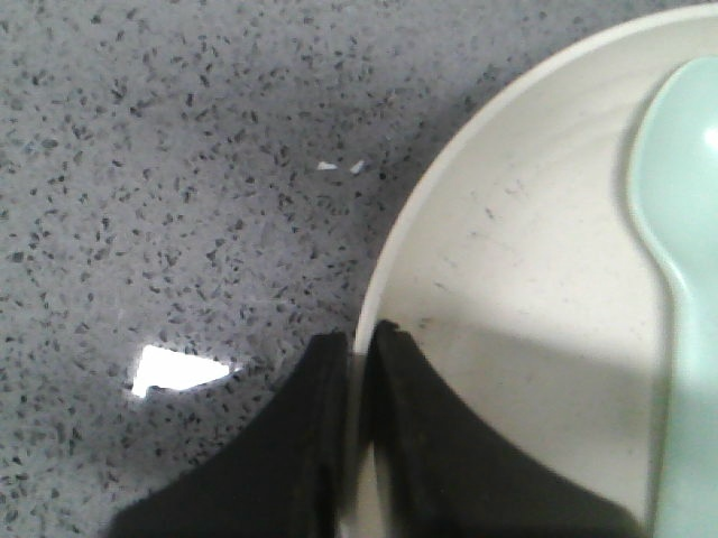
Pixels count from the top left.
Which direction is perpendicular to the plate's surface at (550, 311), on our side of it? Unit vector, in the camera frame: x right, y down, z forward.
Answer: [0.06, 0.05, -1.00]
